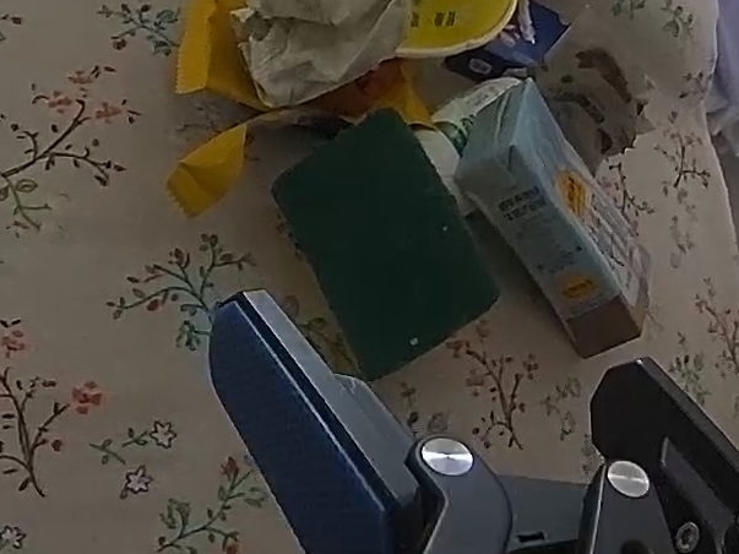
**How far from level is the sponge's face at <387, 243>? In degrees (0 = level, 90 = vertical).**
42°

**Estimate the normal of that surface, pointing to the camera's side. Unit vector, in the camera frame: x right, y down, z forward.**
(-0.12, -0.06, -0.99)

